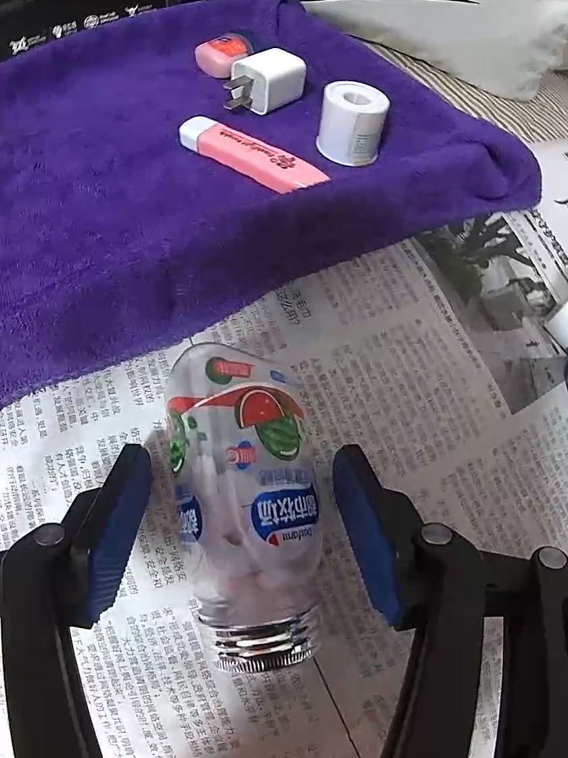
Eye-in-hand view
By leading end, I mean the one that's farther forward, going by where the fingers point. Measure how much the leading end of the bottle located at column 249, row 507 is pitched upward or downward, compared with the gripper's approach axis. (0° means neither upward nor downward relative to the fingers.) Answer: 58 degrees up
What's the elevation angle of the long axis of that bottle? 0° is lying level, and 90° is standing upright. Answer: 6 degrees
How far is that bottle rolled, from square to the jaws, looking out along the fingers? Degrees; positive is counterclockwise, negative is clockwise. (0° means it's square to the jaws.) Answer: 8
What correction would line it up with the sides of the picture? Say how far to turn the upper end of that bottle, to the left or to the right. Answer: turn it 7 degrees right
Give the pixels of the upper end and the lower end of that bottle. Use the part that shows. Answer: column 229, row 340 and column 269, row 670
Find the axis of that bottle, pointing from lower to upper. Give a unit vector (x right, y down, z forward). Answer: [-0.14, -0.97, 0.19]
